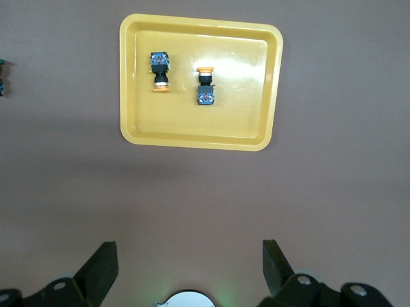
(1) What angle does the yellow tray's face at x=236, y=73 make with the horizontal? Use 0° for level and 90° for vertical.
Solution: 0 deg
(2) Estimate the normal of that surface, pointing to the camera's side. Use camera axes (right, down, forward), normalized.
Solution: [0.01, 0.24, -0.97]
